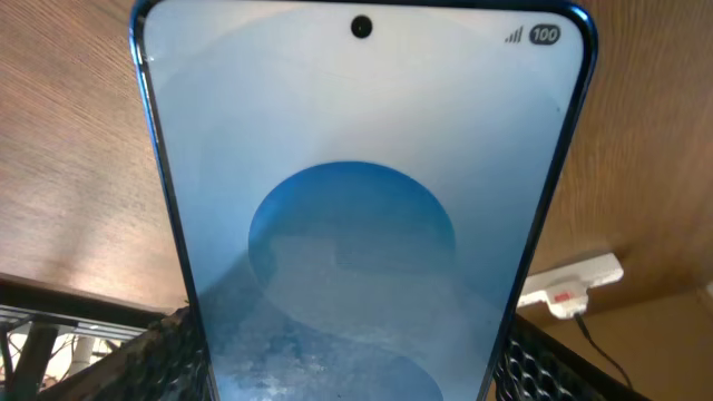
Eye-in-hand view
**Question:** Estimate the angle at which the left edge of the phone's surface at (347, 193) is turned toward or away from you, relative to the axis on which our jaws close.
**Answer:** away by 1 deg

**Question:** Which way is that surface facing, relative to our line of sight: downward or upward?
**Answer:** down

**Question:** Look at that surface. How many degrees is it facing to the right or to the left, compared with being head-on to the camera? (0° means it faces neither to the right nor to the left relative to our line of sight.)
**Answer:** left by 3 deg

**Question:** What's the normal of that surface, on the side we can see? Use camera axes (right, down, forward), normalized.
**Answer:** (-0.02, 0.42, -0.91)

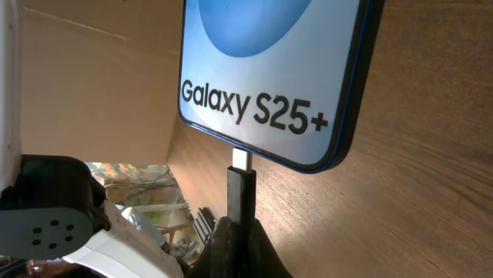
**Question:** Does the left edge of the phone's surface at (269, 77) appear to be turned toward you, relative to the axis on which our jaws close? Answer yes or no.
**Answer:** no

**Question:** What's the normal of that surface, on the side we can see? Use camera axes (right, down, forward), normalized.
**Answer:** (-0.70, 0.06, -0.71)

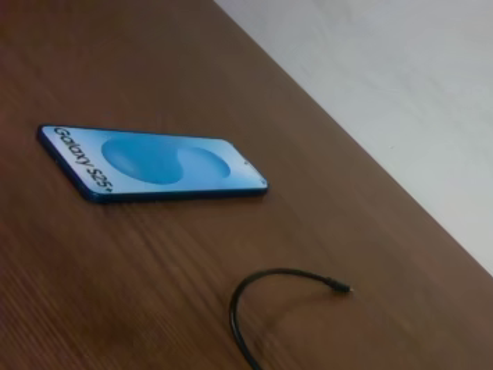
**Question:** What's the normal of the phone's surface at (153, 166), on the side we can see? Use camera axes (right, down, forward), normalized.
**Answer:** (0.41, -0.77, -0.49)

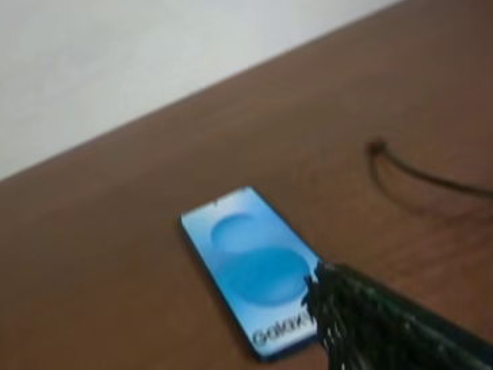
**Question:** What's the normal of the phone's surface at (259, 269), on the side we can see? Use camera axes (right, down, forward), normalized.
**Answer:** (-0.23, -0.78, -0.59)

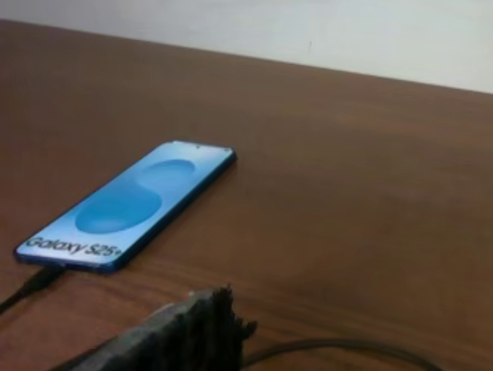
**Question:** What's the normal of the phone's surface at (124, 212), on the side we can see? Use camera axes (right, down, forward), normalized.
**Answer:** (-0.16, -0.83, -0.54)

